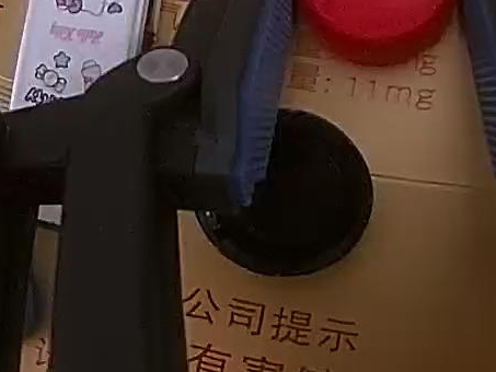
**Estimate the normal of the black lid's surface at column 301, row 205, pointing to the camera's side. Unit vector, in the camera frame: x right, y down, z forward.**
(-0.24, 0.04, -0.97)

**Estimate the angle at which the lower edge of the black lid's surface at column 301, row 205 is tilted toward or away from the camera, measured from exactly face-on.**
4° away from the camera.

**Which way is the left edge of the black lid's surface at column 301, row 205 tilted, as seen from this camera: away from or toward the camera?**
Away from the camera.

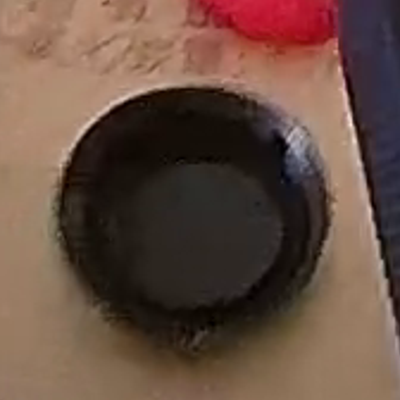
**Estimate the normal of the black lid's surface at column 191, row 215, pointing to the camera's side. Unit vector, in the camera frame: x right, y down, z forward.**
(-0.15, -0.14, -0.98)

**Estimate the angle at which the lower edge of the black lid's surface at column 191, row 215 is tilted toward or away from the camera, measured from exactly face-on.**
8° toward the camera.

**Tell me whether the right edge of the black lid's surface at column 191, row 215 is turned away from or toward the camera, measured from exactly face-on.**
Toward the camera.

